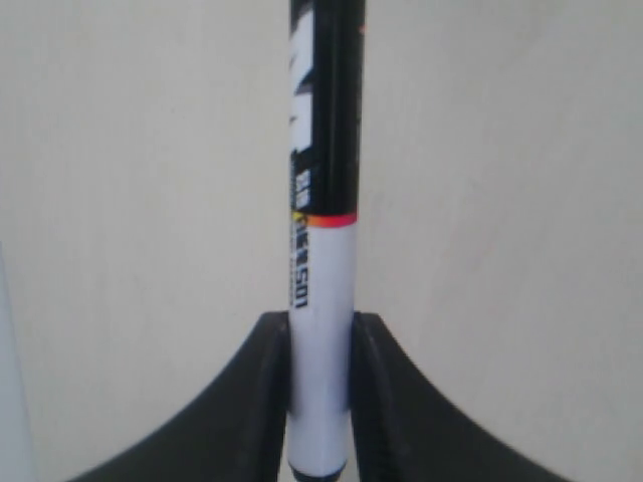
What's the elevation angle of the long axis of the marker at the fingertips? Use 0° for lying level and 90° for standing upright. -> 5°
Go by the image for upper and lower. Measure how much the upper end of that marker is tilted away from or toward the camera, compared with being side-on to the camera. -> 19° toward
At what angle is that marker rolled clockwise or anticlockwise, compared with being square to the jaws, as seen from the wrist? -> 1° clockwise
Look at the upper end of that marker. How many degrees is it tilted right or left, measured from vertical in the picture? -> 1° right
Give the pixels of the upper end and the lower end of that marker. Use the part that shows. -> (x=325, y=0) and (x=316, y=481)
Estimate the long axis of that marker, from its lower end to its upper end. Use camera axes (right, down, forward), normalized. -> [0.02, -0.96, -0.28]
